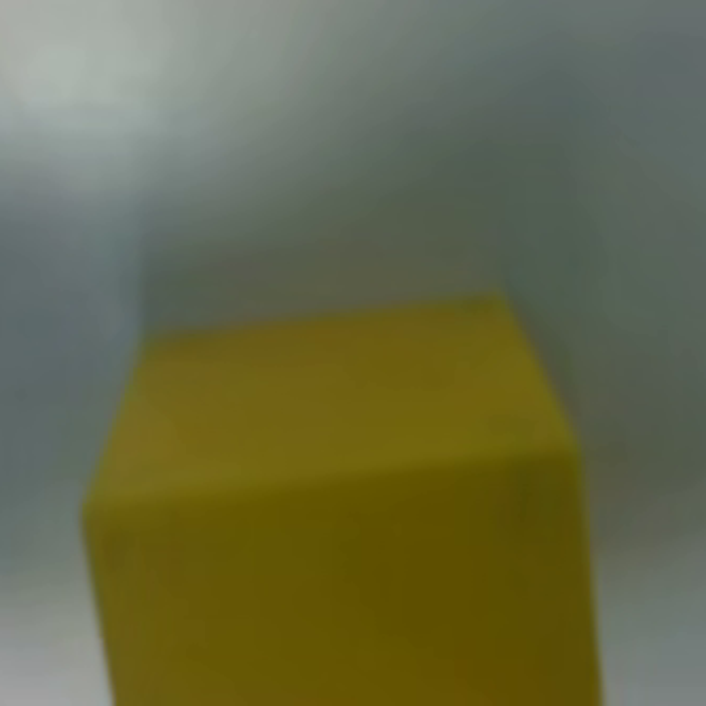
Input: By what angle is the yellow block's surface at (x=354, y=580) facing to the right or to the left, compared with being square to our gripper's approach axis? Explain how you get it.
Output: Normal (right, down, forward): x=0.03, y=0.30, z=-0.95
Fingers: x=-0.05, y=-0.49, z=0.87
Result: 1° to the left
